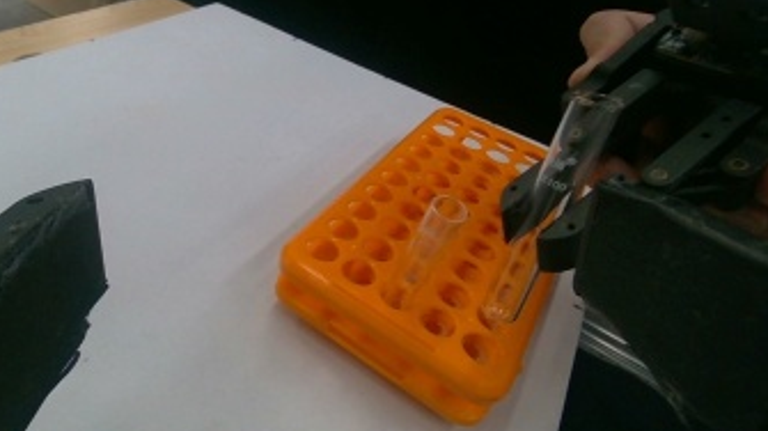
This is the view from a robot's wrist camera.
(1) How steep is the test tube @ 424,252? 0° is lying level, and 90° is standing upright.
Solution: 80 deg
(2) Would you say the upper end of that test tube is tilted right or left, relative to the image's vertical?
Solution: right
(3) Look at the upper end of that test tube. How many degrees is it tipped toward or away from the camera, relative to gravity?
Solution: toward the camera by 10 deg
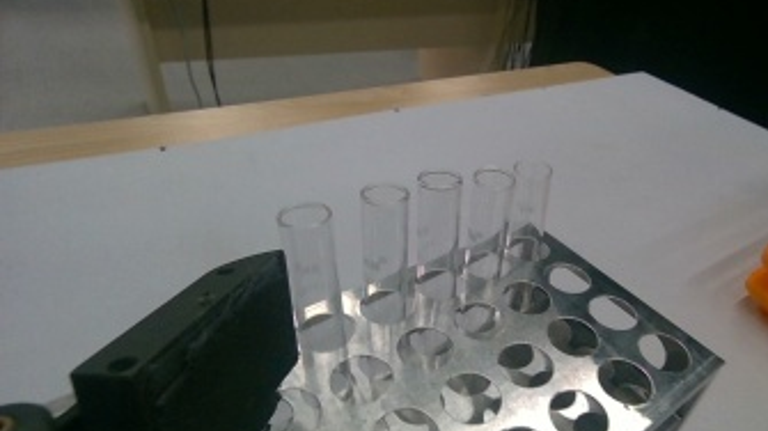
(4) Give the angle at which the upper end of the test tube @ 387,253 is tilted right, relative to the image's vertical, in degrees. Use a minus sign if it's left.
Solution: 1
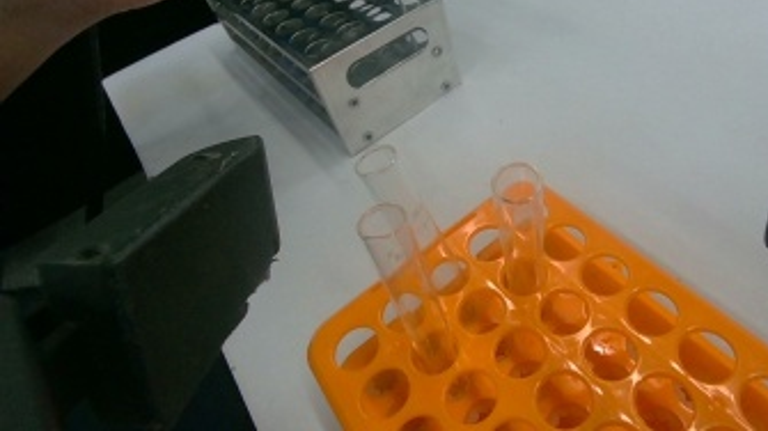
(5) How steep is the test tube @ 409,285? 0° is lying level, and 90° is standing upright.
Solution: 83 deg
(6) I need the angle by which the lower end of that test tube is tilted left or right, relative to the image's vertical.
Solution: right by 23 deg
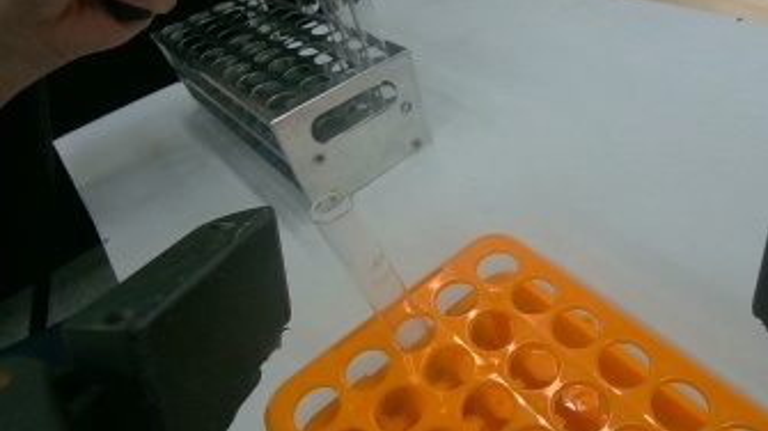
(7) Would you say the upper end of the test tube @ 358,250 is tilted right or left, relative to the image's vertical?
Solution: left
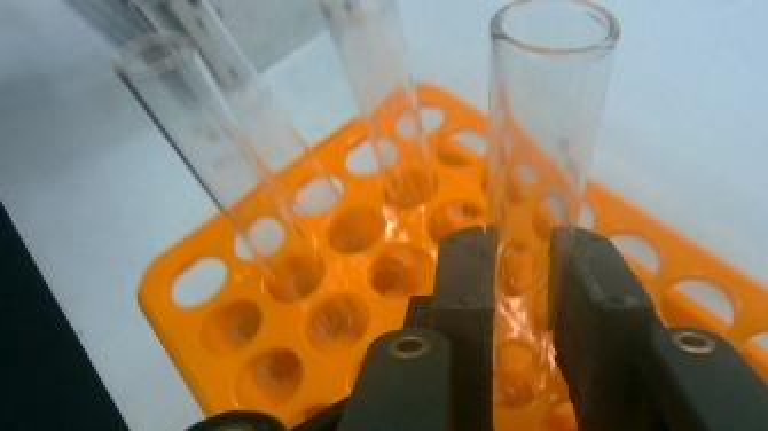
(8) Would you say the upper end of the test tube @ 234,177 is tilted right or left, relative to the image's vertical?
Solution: left
